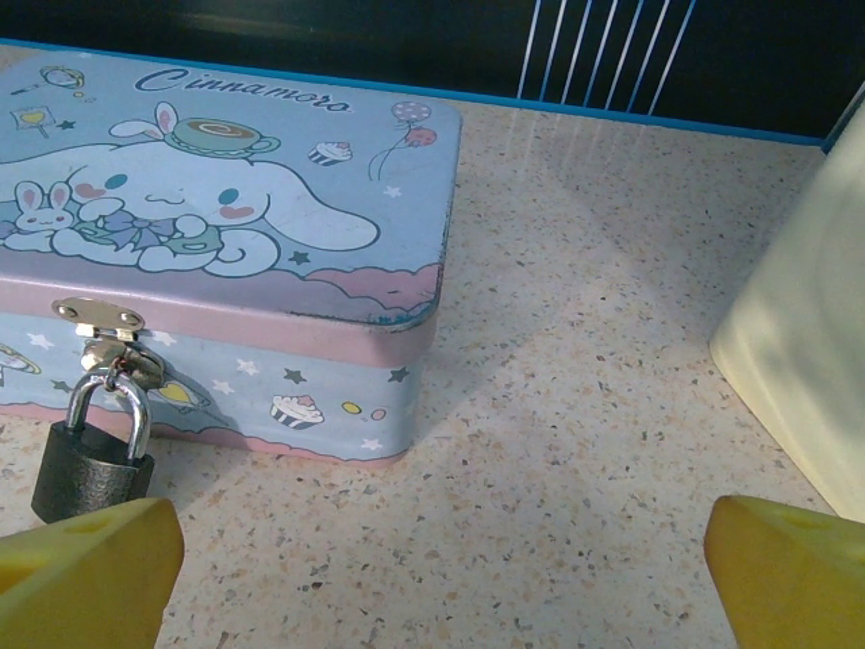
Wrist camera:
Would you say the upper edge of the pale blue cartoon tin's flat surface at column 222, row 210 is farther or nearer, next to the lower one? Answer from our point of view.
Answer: Farther
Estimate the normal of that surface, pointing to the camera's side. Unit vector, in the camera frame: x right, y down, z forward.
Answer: (0.09, -0.67, -0.74)
